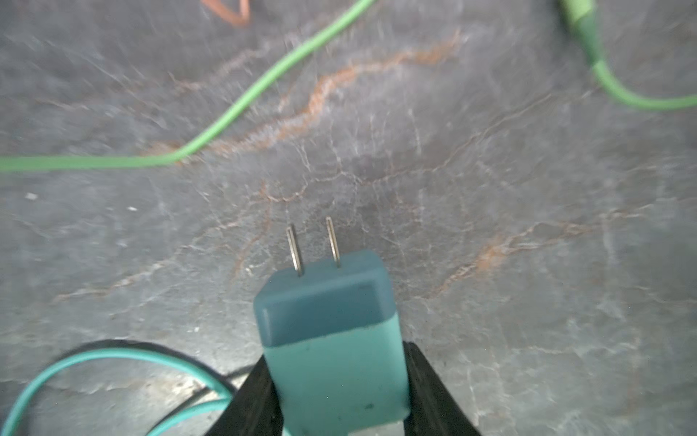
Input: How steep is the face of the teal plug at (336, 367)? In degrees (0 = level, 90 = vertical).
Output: 7 deg
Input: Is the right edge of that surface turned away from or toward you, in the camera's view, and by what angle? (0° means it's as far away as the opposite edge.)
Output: 2 deg away from me
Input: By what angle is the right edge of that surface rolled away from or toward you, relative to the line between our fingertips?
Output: 2 deg away from me
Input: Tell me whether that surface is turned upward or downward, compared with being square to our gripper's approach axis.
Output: upward
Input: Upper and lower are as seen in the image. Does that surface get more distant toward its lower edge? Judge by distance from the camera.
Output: yes
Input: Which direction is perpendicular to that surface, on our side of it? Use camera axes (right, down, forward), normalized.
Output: [0.07, 0.11, -0.99]
